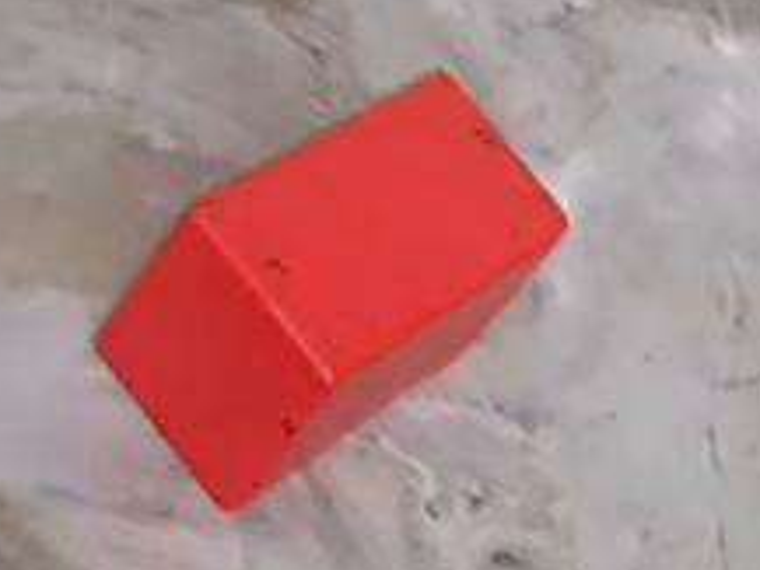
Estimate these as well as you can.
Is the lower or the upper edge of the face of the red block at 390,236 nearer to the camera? lower
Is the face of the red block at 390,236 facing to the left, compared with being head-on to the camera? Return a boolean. false
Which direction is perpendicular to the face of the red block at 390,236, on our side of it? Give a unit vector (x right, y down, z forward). (0.51, -0.56, -0.65)
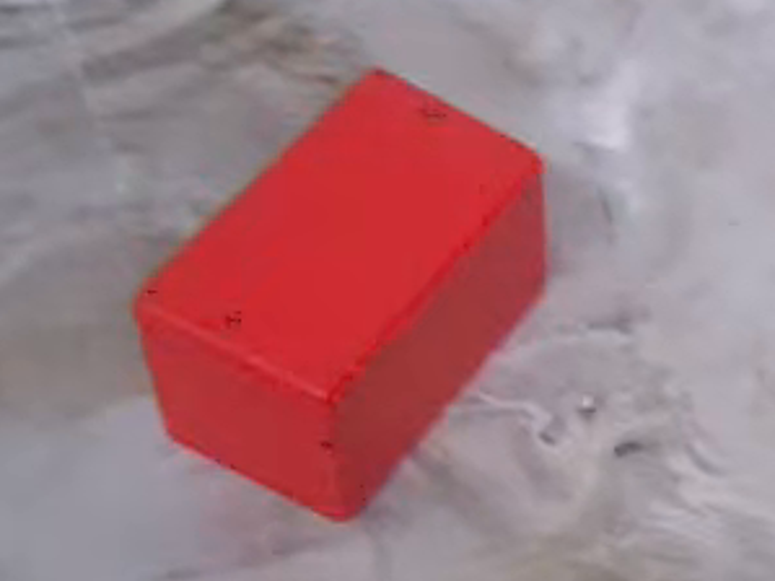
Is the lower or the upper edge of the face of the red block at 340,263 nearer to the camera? lower
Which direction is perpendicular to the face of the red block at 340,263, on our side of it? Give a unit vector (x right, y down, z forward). (-0.02, -0.65, -0.76)
